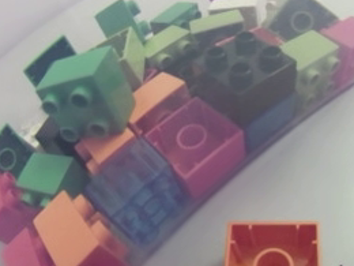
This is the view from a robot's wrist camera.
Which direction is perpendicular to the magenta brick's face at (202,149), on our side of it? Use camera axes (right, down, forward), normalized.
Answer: [0.57, 0.48, -0.66]
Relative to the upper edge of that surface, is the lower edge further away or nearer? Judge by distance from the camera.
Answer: further away
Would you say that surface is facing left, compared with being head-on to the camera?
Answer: no
